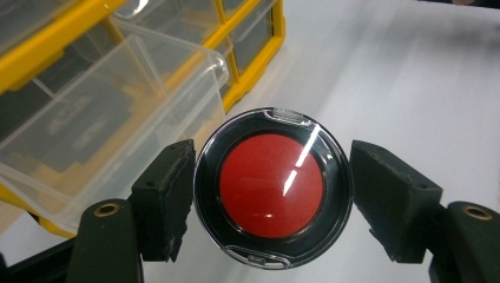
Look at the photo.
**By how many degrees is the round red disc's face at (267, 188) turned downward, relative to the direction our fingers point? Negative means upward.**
-33

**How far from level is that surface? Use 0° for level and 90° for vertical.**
19°

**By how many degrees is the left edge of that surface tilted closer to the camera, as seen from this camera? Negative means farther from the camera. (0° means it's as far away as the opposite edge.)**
4

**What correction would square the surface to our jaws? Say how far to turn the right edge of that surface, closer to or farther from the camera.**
0°

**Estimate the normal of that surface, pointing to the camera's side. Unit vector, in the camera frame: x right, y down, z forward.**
[0.00, -0.26, -0.96]

